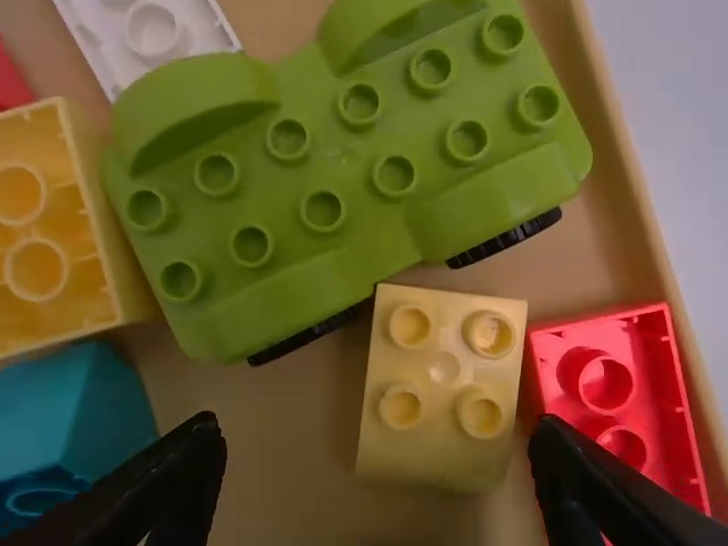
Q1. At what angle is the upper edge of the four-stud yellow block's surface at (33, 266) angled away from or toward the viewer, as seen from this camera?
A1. 1° away

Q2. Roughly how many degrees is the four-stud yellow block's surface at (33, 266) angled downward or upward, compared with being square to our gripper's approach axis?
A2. 26° up

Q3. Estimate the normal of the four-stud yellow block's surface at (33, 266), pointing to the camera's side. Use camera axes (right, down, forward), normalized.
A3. [-0.06, -0.01, -1.00]

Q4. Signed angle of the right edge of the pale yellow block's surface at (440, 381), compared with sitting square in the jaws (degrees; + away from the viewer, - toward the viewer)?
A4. -2

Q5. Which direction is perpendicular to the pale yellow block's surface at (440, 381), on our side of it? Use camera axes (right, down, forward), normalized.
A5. [-0.07, 0.01, -1.00]

